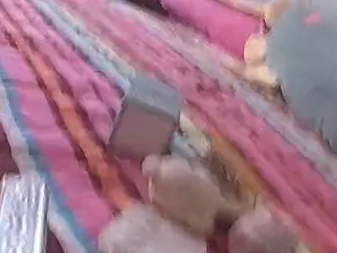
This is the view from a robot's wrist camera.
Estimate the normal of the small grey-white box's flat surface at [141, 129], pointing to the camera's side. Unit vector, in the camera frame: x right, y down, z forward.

x=0.01, y=0.14, z=-0.99

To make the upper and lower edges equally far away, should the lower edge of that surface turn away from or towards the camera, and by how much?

Turn it 9° towards the camera

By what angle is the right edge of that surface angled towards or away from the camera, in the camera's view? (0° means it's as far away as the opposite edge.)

3° towards

